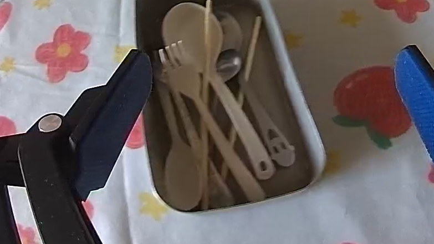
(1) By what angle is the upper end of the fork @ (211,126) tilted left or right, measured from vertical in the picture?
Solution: 32° left.
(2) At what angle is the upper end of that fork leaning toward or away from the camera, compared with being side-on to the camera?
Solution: 7° away from the camera.
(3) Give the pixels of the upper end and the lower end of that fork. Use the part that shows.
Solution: (166,47) and (261,200)
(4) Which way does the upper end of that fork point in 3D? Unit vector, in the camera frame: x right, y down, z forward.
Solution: [-0.50, -0.86, 0.12]
